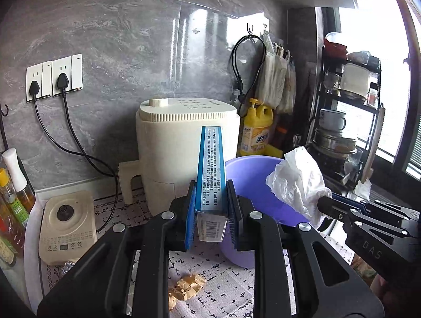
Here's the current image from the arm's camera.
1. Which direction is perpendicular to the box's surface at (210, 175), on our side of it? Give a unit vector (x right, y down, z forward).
(0.00, -0.71, -0.70)
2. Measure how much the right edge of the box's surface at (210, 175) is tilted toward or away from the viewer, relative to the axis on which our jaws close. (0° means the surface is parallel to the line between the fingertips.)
Toward by 1°
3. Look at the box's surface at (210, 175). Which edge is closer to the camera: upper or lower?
Lower
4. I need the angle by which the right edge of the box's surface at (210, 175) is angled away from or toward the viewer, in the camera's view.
0°
